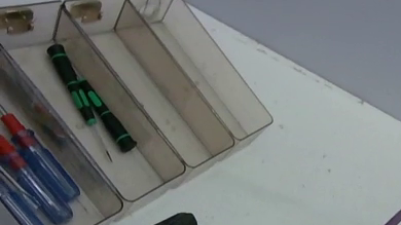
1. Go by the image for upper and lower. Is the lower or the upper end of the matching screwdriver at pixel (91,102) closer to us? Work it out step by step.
Ends: lower (130,149); upper (45,48)
Axis, upper to lower (right, down, forward): [0.60, 0.77, -0.21]
Result: Lower.
